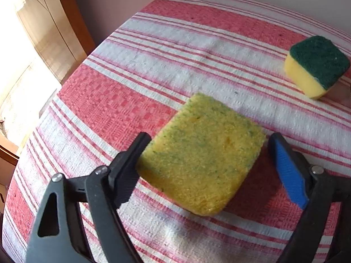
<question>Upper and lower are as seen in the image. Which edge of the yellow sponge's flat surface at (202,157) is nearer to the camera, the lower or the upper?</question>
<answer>The lower edge</answer>
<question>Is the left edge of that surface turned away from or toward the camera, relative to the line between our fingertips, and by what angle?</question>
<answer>Toward the camera by 3 degrees</answer>
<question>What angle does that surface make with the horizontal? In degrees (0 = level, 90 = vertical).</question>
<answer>4 degrees</answer>
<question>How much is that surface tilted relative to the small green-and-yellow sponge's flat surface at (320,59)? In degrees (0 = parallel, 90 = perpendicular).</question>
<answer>4 degrees</answer>
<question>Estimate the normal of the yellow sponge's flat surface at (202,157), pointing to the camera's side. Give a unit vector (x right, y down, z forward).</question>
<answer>(-0.11, -0.35, -0.93)</answer>
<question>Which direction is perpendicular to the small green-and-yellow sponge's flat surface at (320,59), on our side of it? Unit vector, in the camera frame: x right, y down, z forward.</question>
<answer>(-0.18, -0.35, -0.92)</answer>
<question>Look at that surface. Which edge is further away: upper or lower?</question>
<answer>The upper edge</answer>
